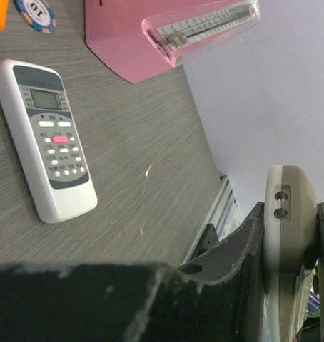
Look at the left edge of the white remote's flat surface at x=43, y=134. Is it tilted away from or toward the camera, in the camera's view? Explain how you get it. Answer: Normal (right, down, forward): [0.87, -0.20, -0.46]
Result: Toward the camera.
